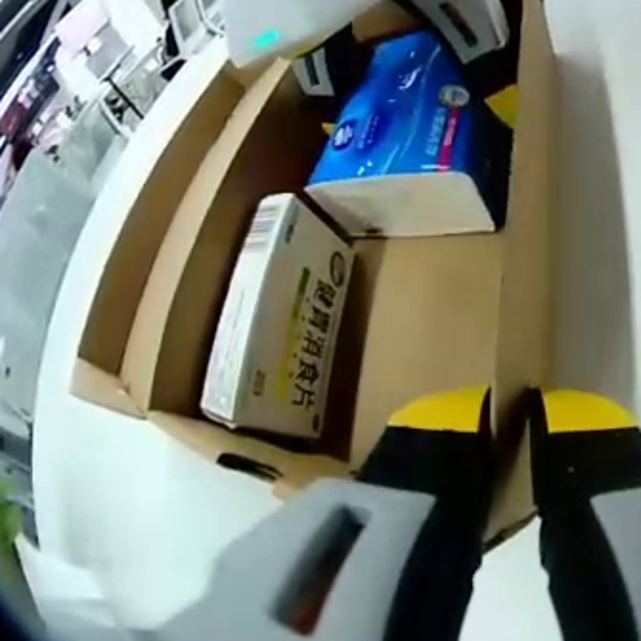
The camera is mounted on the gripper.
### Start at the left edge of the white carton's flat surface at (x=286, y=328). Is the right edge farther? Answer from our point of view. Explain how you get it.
Normal (right, down, forward): (0.74, 0.03, -0.67)
Result: yes

